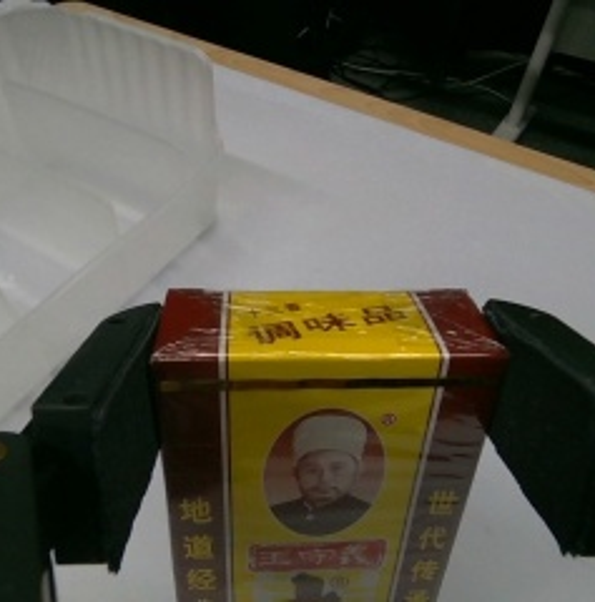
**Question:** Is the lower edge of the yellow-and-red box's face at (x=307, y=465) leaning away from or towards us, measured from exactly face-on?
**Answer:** away from us

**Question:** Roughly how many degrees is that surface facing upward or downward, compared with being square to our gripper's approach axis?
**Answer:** 9 degrees downward

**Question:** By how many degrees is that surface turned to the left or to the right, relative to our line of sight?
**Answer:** 7 degrees to the right

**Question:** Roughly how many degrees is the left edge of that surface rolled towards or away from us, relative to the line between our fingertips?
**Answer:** 3 degrees towards us

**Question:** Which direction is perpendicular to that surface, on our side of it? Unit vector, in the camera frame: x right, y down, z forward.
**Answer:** [0.08, 0.45, -0.89]

